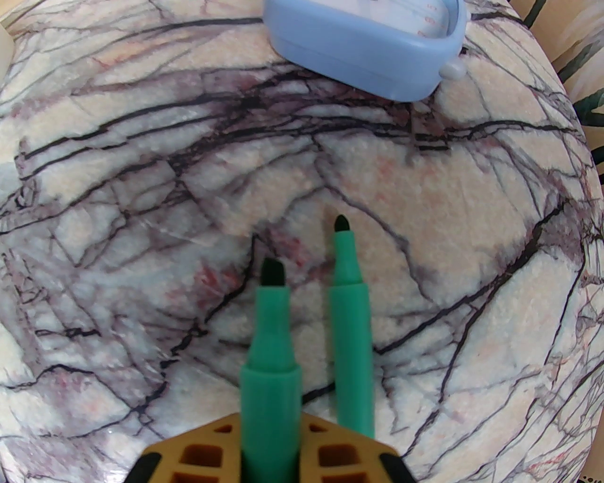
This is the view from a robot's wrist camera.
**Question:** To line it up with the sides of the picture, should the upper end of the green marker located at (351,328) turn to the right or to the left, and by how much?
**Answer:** turn it right by 3 degrees

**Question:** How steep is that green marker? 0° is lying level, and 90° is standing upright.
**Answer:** 5 degrees

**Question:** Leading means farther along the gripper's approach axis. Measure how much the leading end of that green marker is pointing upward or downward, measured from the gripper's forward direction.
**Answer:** up by 50 degrees

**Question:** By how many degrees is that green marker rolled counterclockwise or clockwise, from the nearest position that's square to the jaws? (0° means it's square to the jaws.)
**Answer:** CCW by 3 degrees

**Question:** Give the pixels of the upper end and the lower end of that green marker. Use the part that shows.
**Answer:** (342,214) and (353,439)

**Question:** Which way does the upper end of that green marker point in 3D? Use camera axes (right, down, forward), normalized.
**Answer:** [-0.07, -0.97, 0.22]

